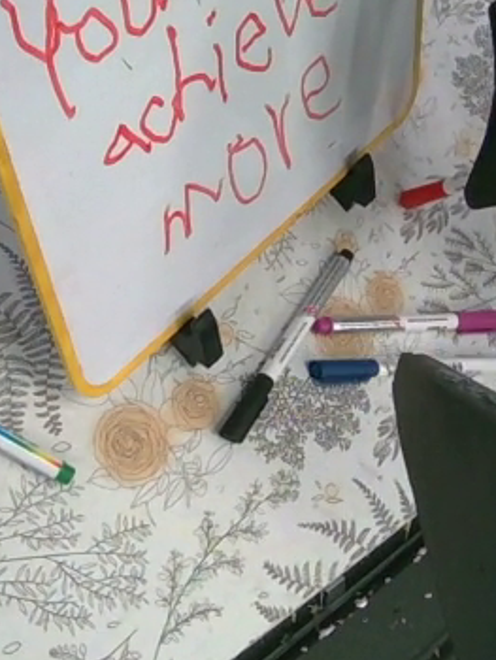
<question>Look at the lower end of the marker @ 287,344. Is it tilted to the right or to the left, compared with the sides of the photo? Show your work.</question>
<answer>Ends: lower 228,440; upper 347,249
Result: To the left.</answer>
